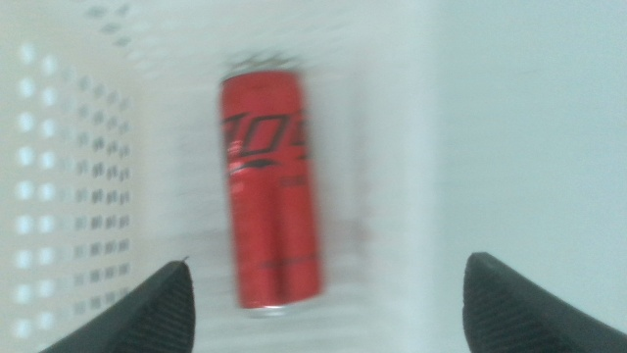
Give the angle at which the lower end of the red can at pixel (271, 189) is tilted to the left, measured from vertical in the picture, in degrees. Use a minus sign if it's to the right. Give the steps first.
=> Ends: lower (283, 308); upper (259, 71)
Result: -6
